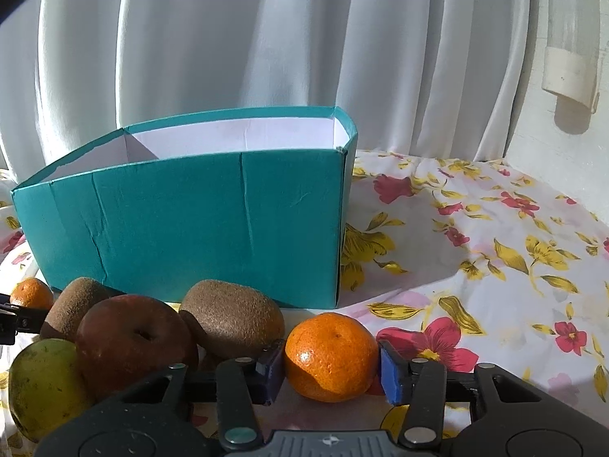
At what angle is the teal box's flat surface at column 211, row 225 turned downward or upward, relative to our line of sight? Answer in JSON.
{"direction": "down", "degrees": 31}
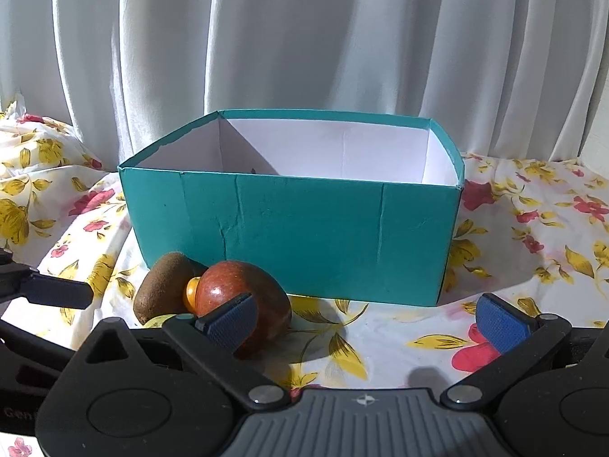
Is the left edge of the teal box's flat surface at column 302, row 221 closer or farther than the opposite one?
farther
